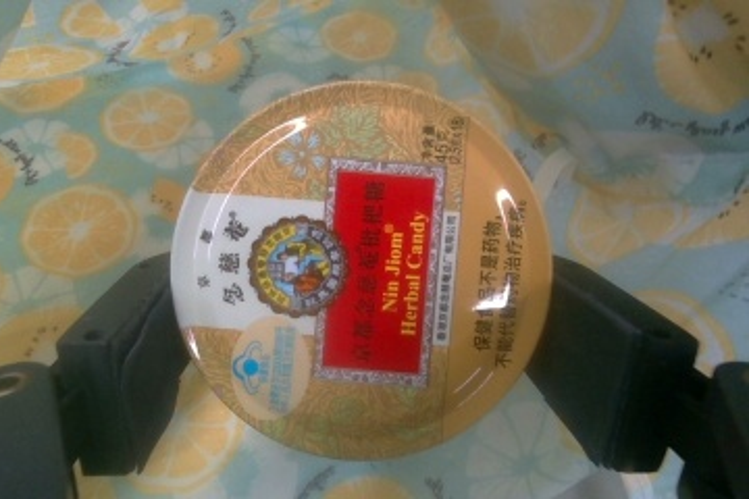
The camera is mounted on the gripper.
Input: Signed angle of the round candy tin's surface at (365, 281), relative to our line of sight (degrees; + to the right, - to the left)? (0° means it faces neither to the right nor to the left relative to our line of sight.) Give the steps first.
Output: Normal (right, down, forward): [0.22, 0.13, -0.97]
Result: 12
